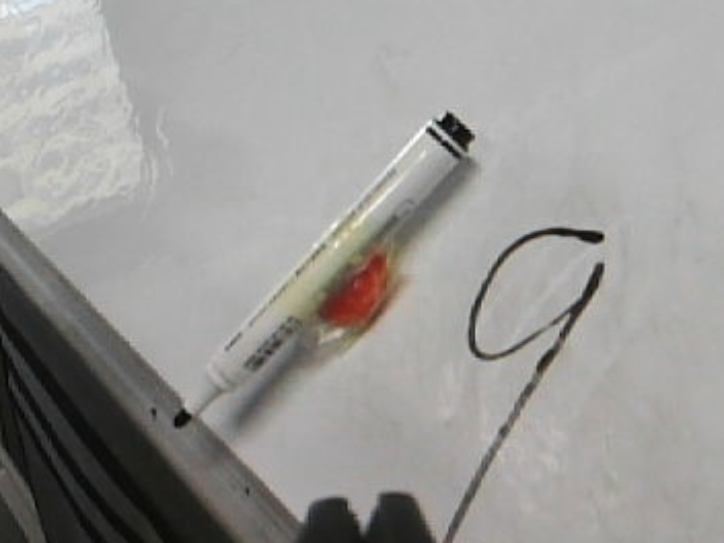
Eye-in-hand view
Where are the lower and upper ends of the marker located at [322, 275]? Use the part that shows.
[176, 425] and [466, 126]
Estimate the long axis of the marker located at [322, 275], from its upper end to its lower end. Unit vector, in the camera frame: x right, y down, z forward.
(-0.69, 0.71, 0.12)
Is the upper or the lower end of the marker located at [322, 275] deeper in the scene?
Lower
